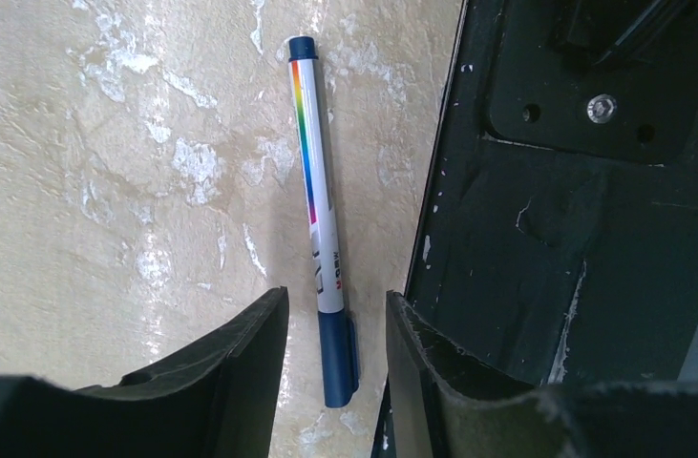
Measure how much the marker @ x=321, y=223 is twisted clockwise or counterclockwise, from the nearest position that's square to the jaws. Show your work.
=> Ends: upper x=300, y=36; lower x=343, y=406
Axis, lower to upper (right, down, forward): [-0.10, -0.98, -0.18]
Fingers: [0.01, -0.74, 0.67]
Result: Counterclockwise by 8 deg.
